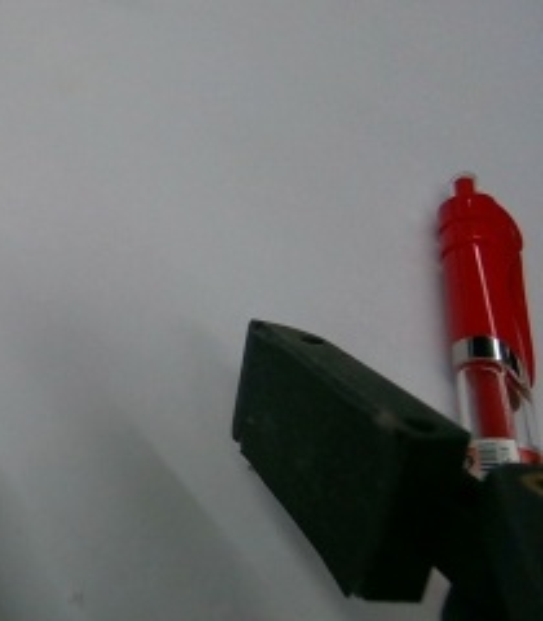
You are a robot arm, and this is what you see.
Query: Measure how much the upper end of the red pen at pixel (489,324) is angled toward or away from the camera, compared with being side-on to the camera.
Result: 35° away from the camera.
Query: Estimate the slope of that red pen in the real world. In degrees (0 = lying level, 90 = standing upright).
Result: 1°.
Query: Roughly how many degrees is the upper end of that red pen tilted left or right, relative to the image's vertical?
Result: 7° left.
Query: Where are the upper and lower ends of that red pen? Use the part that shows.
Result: (472,174) and (508,479)
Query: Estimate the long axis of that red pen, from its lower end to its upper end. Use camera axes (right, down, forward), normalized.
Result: [0.08, -0.82, 0.56]
